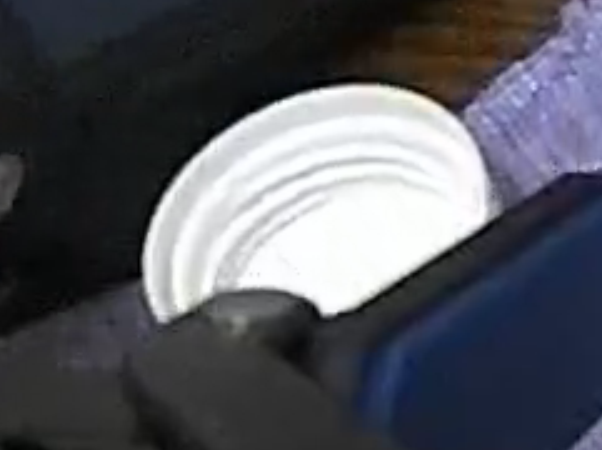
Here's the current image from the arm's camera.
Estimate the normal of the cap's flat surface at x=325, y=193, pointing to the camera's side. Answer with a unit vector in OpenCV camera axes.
x=-0.43, y=-0.62, z=-0.66
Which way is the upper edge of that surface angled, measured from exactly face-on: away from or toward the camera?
away
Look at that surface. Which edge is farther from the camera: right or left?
left
